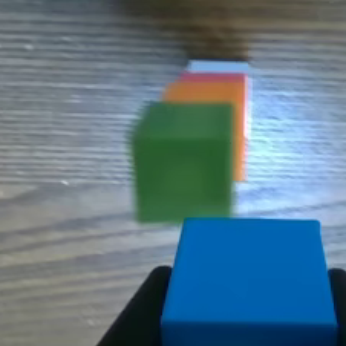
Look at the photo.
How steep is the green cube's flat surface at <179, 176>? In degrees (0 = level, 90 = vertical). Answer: 3 degrees
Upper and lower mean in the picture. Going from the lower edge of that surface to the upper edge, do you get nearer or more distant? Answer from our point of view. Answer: Nearer
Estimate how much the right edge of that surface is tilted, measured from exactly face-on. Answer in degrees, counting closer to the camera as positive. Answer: 9
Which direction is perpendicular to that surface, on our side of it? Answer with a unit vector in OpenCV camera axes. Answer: (-0.15, 0.43, -0.89)
